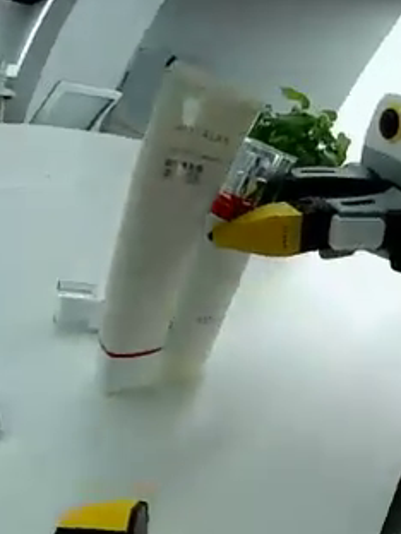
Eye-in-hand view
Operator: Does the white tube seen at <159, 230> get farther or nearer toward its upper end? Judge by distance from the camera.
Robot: Nearer.
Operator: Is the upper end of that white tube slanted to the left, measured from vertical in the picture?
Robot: Nope.
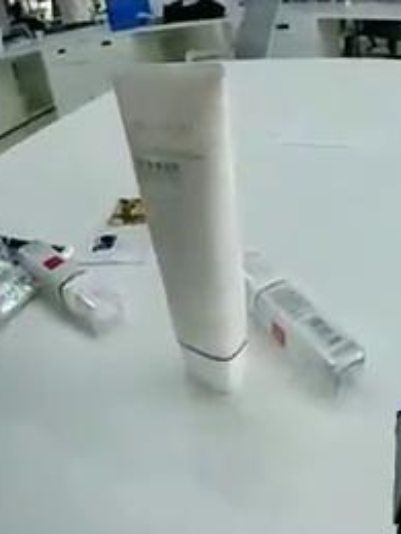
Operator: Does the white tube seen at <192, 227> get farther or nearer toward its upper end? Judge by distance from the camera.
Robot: Nearer.
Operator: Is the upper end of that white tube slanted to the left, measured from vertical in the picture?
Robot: Yep.
